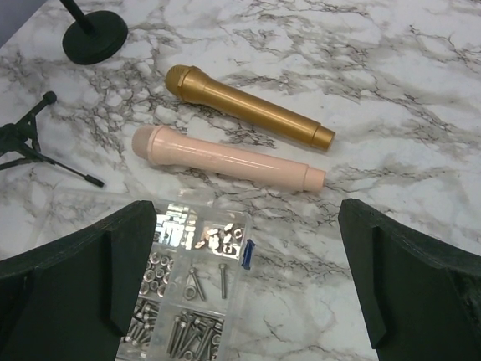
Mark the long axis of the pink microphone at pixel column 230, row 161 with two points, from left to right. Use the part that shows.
column 133, row 137 and column 323, row 183
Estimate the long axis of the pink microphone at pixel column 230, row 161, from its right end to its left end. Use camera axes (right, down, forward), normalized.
(-0.95, -0.24, 0.22)
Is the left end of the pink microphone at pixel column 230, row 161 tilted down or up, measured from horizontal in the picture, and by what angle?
14 degrees up
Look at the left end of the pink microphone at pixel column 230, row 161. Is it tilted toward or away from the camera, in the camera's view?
Away from the camera
